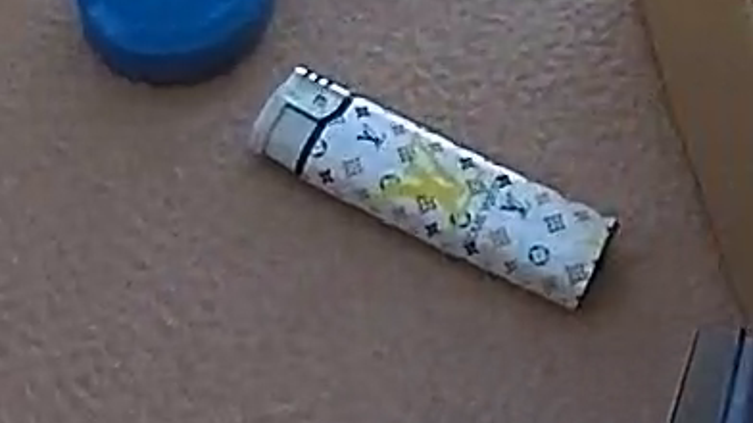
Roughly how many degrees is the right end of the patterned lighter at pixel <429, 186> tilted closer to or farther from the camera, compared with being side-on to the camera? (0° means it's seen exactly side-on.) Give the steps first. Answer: Ends: right <598, 270>; left <262, 98>
Axis, left to right (right, down, forward): [0.87, 0.44, -0.23]
Result: 12 degrees closer to the camera
